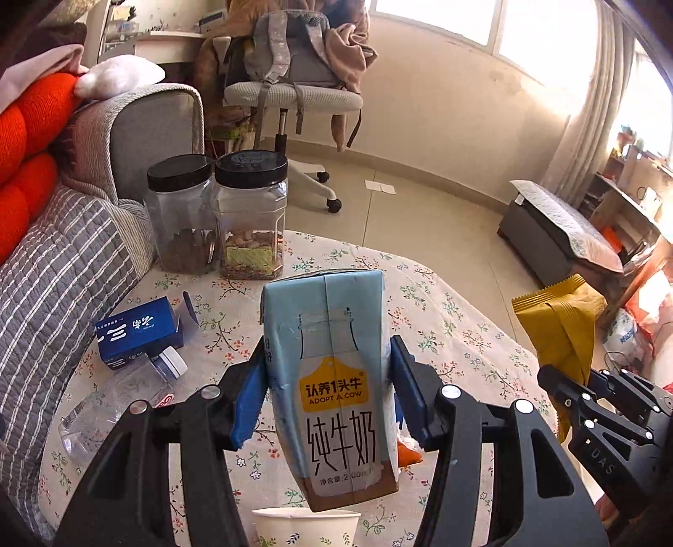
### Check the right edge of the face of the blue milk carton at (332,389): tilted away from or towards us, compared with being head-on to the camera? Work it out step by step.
Normal (right, down, forward): (0.16, -0.09, -0.98)
Result: away

